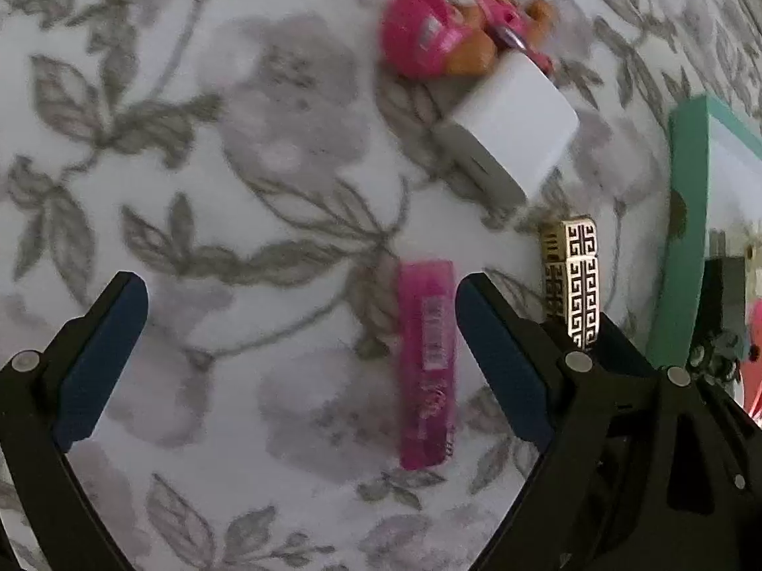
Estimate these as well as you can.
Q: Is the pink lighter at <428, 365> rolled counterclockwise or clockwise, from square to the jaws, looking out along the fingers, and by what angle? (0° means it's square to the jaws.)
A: 3° counterclockwise
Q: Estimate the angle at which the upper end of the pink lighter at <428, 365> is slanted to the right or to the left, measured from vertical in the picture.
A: 0°
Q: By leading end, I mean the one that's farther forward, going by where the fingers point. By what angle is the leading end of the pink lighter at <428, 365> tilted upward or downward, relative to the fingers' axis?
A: 62° upward
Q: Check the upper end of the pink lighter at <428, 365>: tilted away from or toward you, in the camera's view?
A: Toward me
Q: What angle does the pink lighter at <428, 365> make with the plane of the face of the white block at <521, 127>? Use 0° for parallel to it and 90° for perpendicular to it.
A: 5°
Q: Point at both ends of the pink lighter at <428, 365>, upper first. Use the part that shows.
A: <425, 261> and <425, 469>
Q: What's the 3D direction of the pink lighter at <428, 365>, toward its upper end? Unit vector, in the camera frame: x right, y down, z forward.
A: x=-0.06, y=-0.99, z=-0.08
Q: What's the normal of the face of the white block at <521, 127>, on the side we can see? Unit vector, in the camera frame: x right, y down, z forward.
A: x=0.21, y=0.15, z=-0.97
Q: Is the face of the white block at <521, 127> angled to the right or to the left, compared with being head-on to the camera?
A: To the right
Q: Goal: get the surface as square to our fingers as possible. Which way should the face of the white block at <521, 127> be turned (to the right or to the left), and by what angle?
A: 0°
